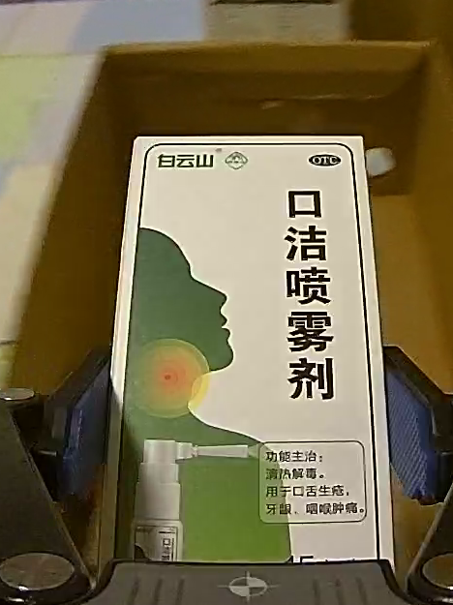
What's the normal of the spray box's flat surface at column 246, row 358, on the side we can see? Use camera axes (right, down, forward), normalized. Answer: x=-0.05, y=-0.41, z=-0.91
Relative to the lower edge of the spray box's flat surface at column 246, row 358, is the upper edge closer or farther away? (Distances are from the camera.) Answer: Farther away
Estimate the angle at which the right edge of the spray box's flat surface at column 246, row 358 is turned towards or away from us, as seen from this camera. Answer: Towards by 1 degree
